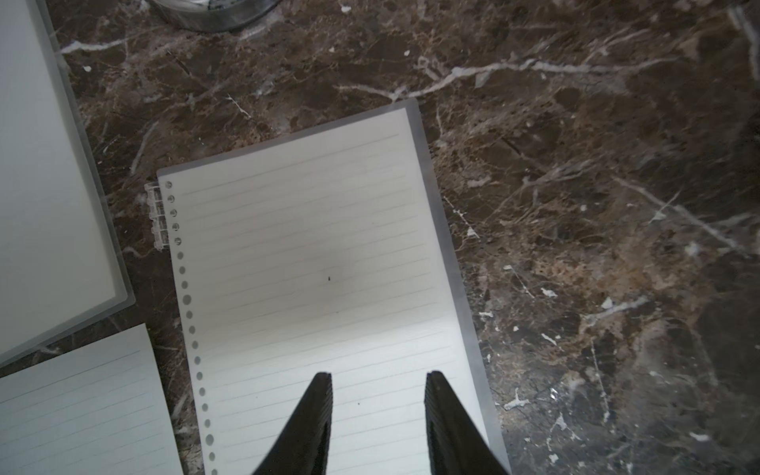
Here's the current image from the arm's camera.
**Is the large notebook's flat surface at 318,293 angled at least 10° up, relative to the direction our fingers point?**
Yes.

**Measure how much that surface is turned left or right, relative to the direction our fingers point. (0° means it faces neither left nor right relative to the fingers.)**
4° left.

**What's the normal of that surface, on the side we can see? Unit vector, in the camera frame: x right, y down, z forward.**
x=-0.06, y=-0.08, z=-1.00

